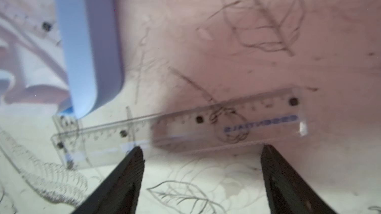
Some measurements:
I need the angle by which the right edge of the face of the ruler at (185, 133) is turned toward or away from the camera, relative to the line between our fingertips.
7 degrees toward the camera.
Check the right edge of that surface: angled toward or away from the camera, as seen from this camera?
Toward the camera.
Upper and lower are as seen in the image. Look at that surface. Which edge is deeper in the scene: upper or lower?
The lower edge.
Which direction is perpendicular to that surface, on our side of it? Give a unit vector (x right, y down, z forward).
x=-0.20, y=0.47, z=-0.86
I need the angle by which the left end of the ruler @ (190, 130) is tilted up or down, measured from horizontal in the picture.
9 degrees down.
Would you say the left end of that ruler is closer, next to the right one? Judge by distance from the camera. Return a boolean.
False
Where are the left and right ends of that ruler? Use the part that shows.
(49, 152) and (308, 111)
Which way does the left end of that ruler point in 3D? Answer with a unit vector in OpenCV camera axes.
x=-0.94, y=0.15, z=0.30
